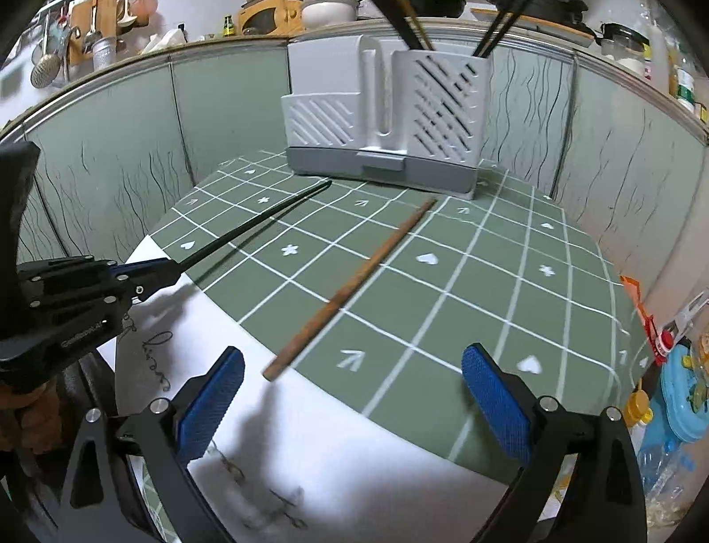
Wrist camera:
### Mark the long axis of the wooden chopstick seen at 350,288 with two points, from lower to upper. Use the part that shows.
265,378 and 434,197

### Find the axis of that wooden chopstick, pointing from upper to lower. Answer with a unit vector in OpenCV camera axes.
(-0.55, 0.57, -0.61)

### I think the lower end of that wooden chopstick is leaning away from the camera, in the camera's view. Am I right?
Nope.

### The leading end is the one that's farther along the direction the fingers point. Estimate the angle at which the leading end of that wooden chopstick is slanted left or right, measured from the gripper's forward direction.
38° right.

